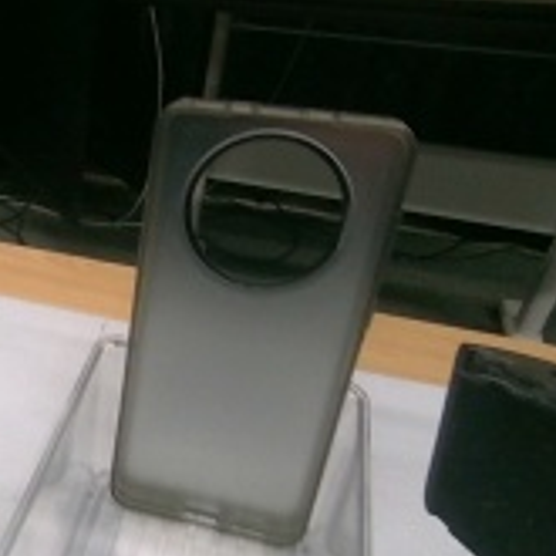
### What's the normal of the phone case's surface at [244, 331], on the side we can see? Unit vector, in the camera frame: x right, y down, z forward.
(-0.01, 0.34, -0.94)

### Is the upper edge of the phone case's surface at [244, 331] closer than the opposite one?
yes

